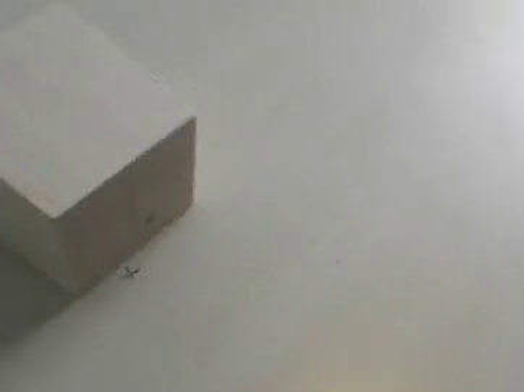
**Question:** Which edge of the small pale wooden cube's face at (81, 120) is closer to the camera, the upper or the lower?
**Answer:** the lower edge

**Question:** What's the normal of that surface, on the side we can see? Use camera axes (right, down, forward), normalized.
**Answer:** (0.13, -0.55, -0.82)

